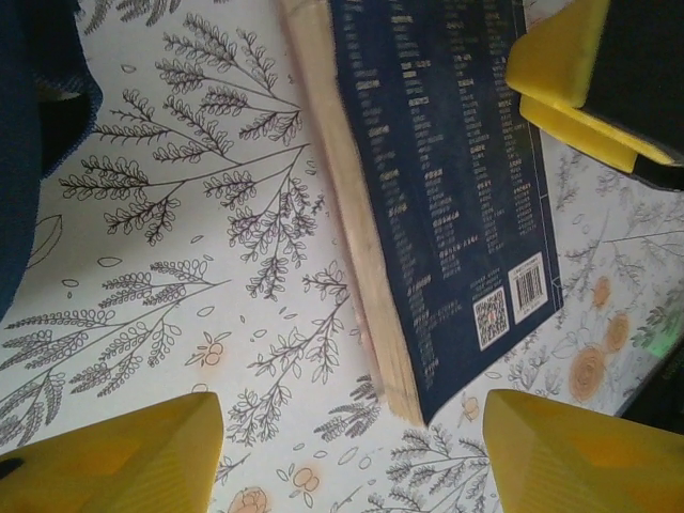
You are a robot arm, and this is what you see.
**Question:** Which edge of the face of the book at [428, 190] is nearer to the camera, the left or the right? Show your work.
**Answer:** Normal (right, down, forward): [0.59, 0.03, -0.81]
Result: Left.

